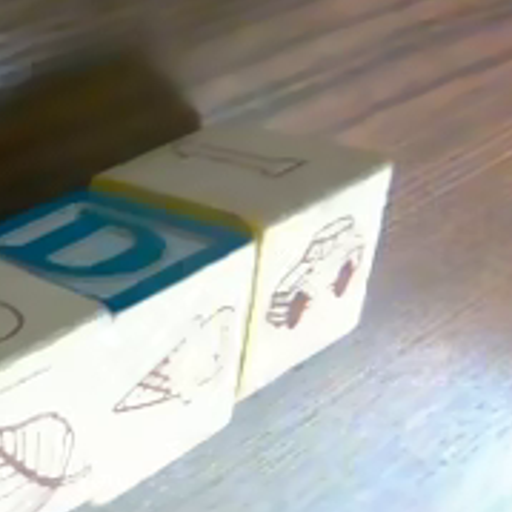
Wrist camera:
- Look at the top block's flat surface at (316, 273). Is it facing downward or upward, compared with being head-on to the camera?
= Down
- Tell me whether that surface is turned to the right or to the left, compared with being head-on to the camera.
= Right
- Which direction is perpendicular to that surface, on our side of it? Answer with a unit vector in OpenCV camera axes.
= x=0.84, y=0.31, z=-0.44
